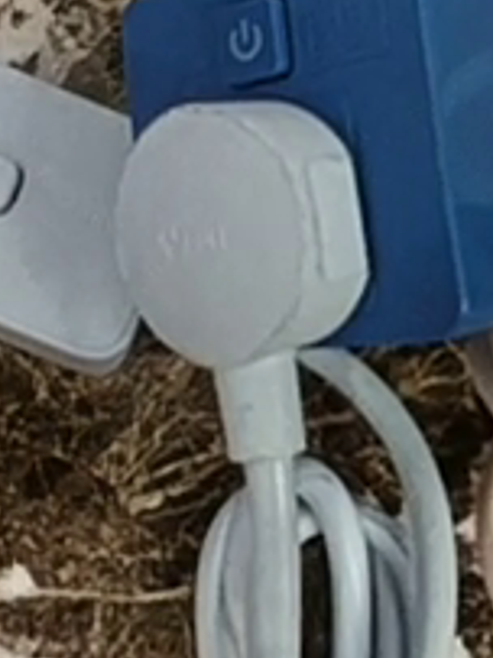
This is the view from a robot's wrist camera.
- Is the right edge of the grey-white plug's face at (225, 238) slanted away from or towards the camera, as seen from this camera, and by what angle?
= 32 deg towards
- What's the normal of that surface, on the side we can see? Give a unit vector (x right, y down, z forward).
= x=-0.51, y=0.16, z=-0.85
